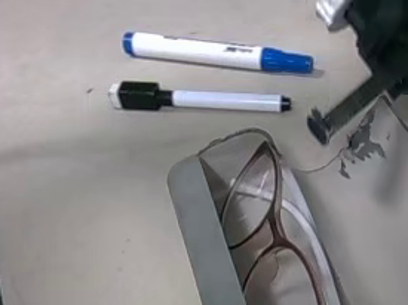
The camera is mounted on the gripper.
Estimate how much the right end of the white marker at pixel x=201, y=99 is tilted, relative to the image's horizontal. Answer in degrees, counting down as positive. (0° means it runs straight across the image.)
3
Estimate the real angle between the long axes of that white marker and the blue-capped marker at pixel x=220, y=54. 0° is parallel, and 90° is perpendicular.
11 degrees.
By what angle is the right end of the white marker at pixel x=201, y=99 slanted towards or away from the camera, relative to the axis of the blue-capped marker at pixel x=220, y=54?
10 degrees away from the camera.
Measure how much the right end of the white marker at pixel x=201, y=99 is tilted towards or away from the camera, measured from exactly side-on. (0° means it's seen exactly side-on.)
16 degrees towards the camera.
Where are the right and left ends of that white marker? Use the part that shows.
x=290, y=104 and x=109, y=94
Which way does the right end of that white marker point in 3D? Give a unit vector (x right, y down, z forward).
[0.96, 0.05, -0.26]
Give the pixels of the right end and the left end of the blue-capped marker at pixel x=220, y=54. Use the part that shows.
x=312, y=65 and x=123, y=42
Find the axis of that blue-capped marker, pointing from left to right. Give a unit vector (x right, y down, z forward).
[0.90, 0.13, -0.42]
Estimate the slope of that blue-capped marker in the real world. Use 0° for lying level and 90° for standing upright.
0 degrees.
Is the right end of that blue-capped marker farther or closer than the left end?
Closer.
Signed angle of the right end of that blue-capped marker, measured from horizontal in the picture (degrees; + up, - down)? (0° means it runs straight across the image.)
-7
